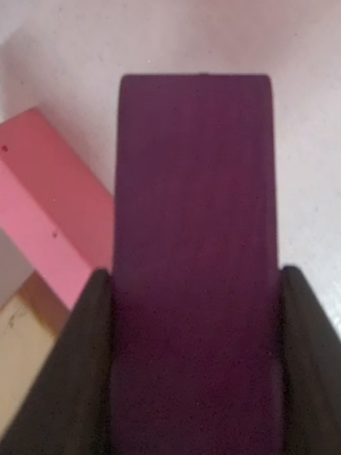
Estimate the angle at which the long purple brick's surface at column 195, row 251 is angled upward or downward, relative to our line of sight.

9 deg downward.

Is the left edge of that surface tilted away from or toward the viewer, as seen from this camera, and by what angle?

0 deg.

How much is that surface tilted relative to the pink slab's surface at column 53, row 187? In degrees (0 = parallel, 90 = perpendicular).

63 deg.

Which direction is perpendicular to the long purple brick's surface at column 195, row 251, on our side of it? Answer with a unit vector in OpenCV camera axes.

[-0.06, 0.12, -0.99]

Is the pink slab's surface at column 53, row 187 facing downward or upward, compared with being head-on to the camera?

Upward.

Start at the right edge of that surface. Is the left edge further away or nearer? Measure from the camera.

Nearer.

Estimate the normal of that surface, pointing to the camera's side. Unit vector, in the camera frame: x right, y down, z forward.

[0.65, -0.52, -0.56]

